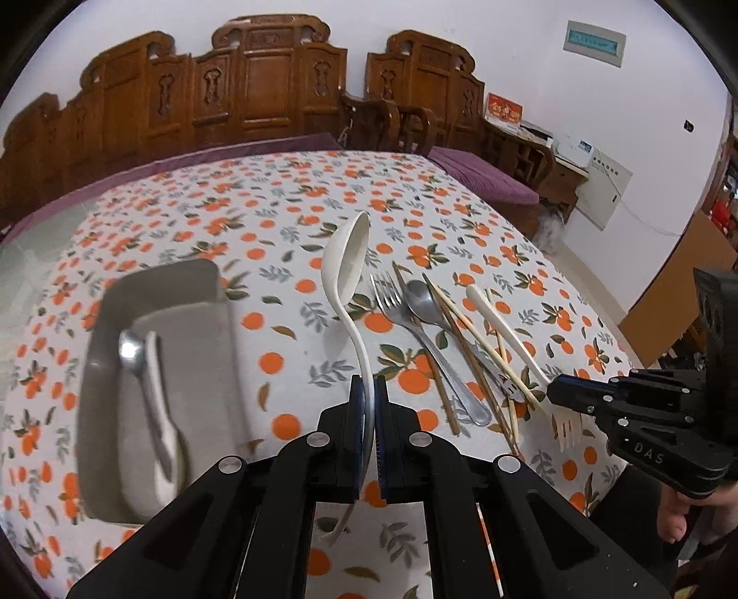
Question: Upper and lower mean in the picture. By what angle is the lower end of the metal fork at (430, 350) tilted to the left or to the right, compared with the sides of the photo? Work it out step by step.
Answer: Ends: lower (488, 424); upper (370, 276)
Result: 38° to the right.

